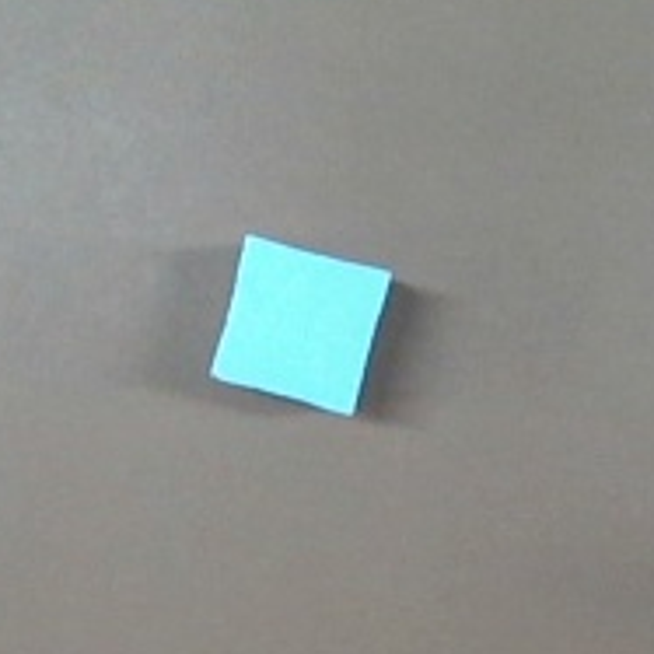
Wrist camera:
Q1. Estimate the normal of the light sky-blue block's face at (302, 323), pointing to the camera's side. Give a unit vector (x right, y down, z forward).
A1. (0.02, 0.00, -1.00)

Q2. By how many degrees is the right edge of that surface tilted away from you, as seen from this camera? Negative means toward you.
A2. 0

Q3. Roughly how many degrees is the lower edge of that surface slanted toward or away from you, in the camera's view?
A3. 0 degrees

